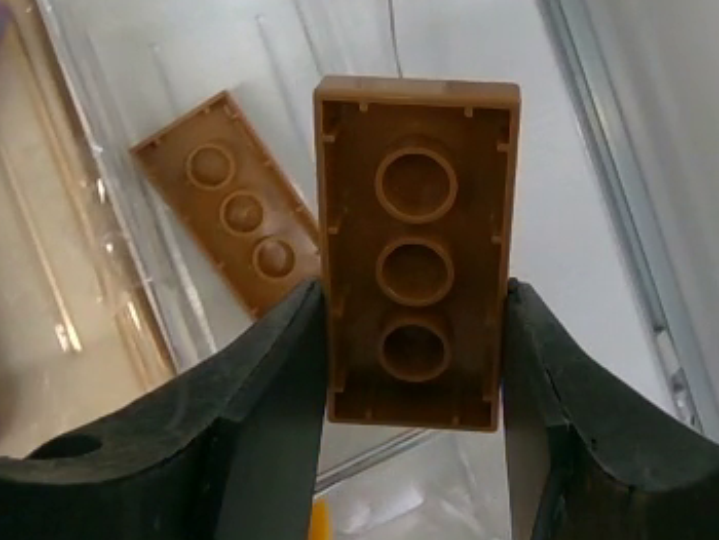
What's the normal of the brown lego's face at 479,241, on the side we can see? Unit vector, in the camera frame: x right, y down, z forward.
x=-0.15, y=0.52, z=-0.84
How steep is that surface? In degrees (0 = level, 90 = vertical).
38 degrees.
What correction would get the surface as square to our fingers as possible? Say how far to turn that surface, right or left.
Turn it right by 3 degrees.
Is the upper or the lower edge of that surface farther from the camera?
Lower.
